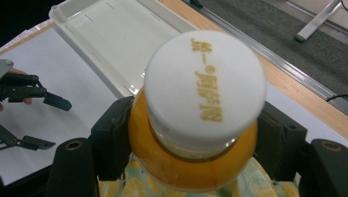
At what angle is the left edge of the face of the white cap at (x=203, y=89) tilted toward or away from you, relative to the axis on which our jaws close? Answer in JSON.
{"direction": "none", "degrees": 0}
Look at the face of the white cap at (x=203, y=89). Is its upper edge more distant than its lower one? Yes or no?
yes
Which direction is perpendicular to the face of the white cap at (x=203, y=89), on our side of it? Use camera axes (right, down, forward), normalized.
(0.01, -0.35, -0.94)
